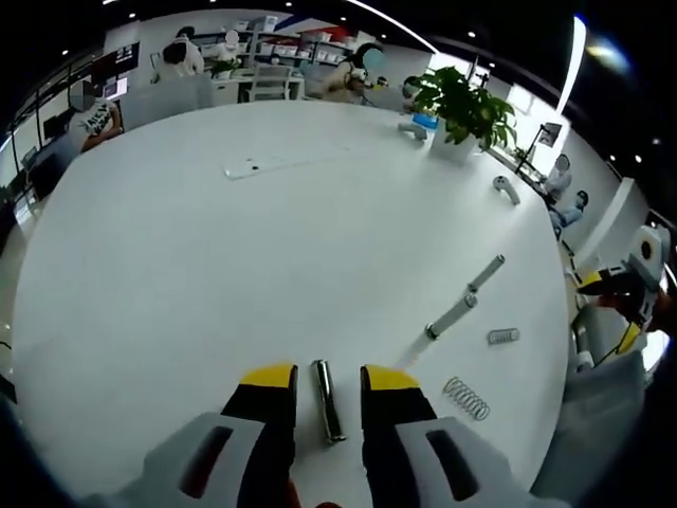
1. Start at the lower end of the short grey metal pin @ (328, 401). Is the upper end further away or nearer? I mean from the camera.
further away
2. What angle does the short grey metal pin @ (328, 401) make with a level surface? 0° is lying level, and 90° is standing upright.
6 deg
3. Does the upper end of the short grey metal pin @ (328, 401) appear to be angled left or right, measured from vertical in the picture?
left
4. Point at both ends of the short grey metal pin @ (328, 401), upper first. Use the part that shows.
(321, 359) and (335, 443)
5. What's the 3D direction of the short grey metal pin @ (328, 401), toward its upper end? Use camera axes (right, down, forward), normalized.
(-0.17, -0.67, 0.72)
